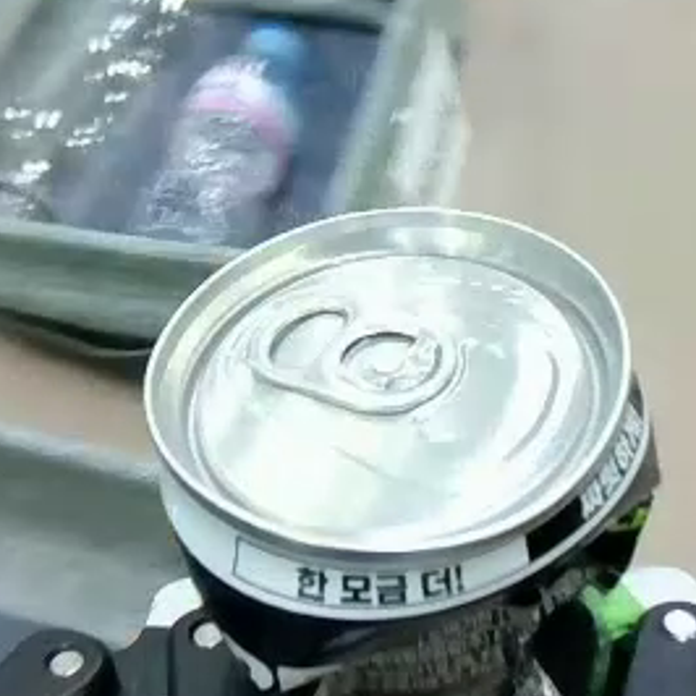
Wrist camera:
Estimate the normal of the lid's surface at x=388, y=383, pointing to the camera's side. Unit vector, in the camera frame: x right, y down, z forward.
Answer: x=-0.11, y=-0.63, z=-0.77
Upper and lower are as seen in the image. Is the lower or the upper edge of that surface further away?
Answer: upper
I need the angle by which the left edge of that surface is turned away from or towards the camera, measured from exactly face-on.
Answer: away by 5 degrees
